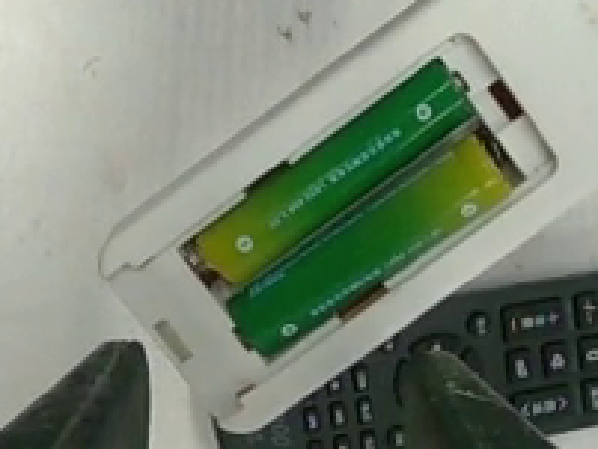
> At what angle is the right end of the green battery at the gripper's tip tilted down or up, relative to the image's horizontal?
up by 36°
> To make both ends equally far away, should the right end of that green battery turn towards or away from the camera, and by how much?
turn it away from the camera by 4°
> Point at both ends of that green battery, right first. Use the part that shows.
(461, 83) and (208, 268)
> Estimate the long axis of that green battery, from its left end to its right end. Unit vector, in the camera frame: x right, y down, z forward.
x=0.80, y=-0.59, z=-0.11
